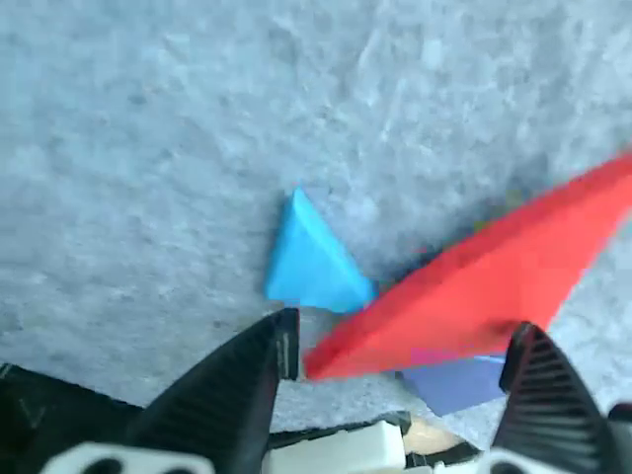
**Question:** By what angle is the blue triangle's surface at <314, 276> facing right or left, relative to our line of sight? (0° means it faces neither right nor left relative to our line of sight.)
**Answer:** 1 degree left

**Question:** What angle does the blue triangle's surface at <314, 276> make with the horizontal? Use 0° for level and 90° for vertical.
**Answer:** 8 degrees

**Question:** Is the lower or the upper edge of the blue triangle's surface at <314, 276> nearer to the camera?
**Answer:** upper

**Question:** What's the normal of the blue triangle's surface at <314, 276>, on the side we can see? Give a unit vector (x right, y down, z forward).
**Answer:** x=-0.01, y=0.68, z=-0.74

